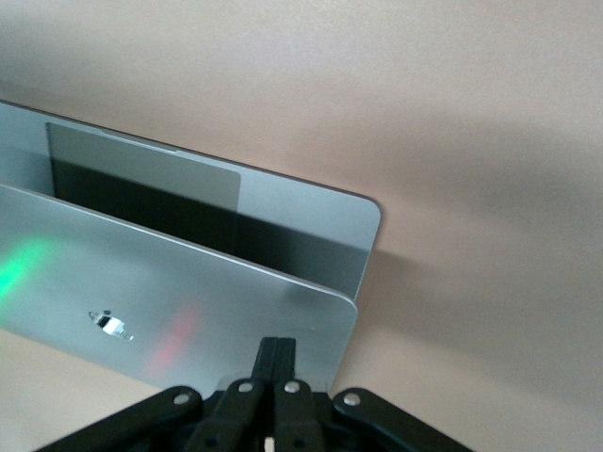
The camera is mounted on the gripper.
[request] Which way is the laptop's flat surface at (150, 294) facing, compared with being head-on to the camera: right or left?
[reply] Left.
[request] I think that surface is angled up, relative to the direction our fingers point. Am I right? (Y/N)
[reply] N
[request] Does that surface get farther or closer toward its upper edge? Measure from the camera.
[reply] Closer.
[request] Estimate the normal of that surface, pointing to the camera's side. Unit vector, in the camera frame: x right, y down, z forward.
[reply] (-0.24, 0.43, -0.87)
